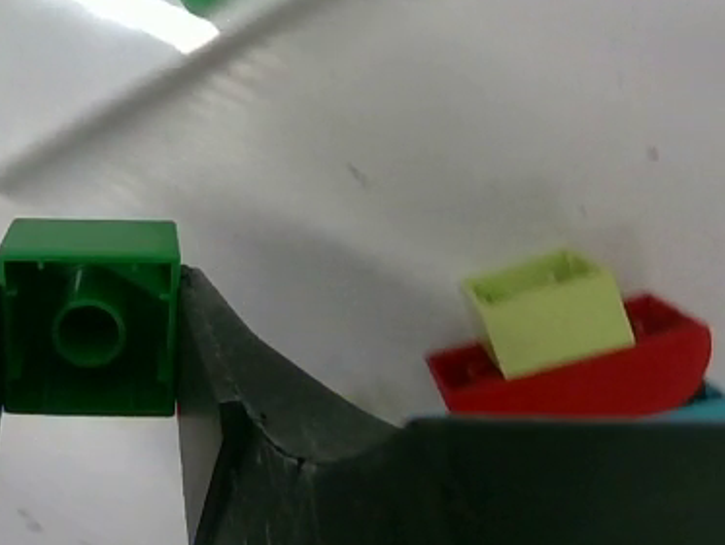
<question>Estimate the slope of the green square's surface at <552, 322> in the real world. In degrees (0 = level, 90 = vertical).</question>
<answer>1°.</answer>
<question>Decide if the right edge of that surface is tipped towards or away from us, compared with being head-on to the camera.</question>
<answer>Away from us.</answer>
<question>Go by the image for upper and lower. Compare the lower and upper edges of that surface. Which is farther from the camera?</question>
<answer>The lower edge.</answer>
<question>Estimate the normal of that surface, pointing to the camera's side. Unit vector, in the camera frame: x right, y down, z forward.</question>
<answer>x=0.08, y=0.22, z=-0.97</answer>
